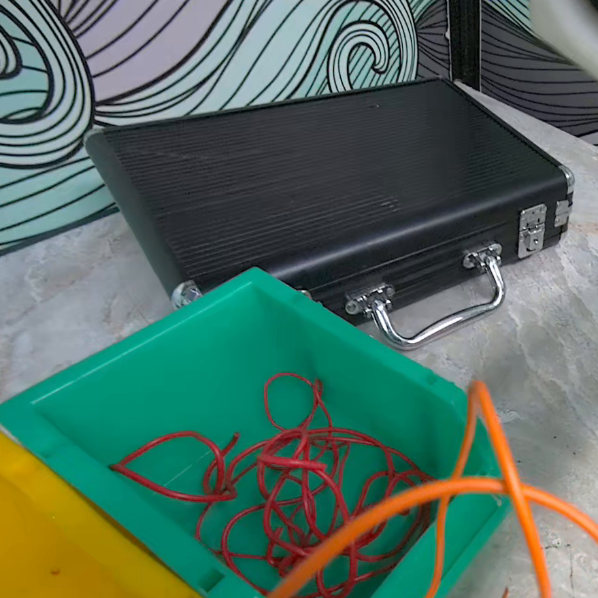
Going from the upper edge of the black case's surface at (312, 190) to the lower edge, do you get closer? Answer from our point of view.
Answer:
yes
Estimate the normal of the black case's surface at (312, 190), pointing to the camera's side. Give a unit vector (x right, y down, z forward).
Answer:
x=-0.23, y=-0.75, z=-0.62
